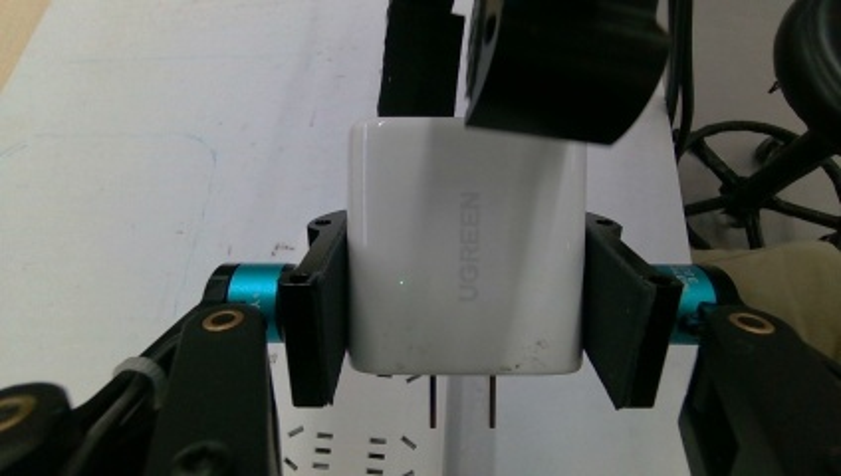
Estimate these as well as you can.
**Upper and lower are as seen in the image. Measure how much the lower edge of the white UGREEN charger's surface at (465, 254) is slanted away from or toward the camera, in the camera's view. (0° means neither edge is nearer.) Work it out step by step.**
Normal (right, down, forward): x=-0.02, y=0.06, z=-1.00
Result: Away from the camera by 6 degrees

